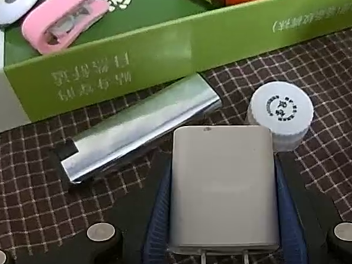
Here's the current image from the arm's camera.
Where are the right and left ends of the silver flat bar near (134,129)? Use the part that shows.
(211,83) and (58,174)
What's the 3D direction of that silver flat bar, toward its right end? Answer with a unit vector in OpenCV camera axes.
(0.81, -0.51, 0.29)
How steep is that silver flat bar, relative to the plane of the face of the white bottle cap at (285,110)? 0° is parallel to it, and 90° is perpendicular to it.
1°.
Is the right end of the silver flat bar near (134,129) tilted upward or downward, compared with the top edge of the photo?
Upward.
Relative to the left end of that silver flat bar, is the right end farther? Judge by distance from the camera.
Yes.
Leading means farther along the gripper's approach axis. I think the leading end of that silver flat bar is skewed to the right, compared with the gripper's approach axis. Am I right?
Yes.
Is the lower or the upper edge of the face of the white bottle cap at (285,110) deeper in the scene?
The upper edge.
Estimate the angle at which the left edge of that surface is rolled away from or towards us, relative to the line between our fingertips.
3° towards us.
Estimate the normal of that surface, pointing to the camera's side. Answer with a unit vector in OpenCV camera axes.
(-0.03, -0.50, -0.87)
